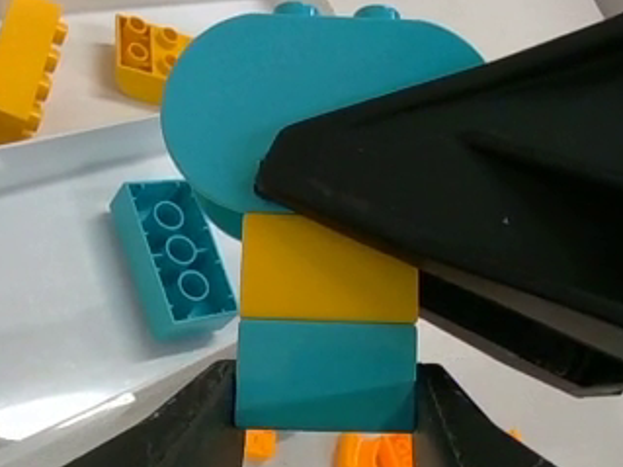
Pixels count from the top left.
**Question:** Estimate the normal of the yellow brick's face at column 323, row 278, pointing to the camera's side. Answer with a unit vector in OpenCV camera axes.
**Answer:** [-0.03, -0.18, -0.98]

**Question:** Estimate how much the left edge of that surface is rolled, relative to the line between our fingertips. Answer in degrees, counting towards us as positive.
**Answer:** 3

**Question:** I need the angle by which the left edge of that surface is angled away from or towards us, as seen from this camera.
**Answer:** away by 1 deg

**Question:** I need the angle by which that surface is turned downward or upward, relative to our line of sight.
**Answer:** up by 7 deg

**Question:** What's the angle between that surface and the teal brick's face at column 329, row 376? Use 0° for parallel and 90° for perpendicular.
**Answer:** 1 deg

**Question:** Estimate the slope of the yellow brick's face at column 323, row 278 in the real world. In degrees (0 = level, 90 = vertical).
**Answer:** 39 deg

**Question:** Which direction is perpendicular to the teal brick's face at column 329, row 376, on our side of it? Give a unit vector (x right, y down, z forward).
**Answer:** [-0.01, -0.18, -0.98]

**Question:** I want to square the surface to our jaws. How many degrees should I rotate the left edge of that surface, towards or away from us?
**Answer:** turn it away from us by 4 deg

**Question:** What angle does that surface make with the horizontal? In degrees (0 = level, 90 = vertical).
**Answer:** 38 deg

